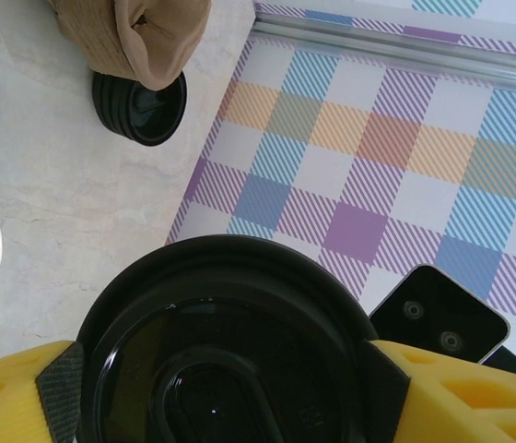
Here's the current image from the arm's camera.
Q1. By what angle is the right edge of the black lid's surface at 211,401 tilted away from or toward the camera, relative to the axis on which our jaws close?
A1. toward the camera by 4 degrees

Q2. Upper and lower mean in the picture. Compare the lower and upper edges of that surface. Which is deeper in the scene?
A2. the lower edge

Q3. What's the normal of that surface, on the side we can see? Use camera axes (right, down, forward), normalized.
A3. x=0.04, y=0.08, z=-1.00

